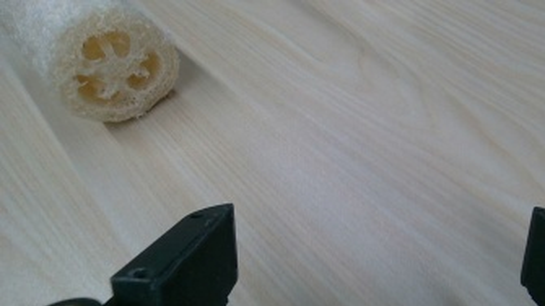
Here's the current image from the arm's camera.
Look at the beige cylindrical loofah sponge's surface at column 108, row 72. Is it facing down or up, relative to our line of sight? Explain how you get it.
Normal (right, down, forward): [0.62, 0.57, -0.54]
Result: down
